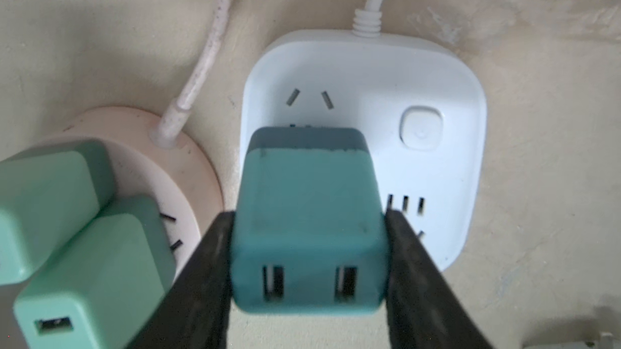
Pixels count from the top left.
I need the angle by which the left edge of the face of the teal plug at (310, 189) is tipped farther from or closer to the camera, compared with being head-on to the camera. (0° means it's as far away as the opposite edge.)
2° closer to the camera.

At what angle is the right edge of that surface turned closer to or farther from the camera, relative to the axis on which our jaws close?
1° farther from the camera.

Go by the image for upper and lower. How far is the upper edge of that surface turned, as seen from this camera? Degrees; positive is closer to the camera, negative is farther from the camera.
-44

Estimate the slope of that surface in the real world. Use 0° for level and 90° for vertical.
78°.

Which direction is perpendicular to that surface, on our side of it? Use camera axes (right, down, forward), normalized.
(0.02, -0.72, -0.69)

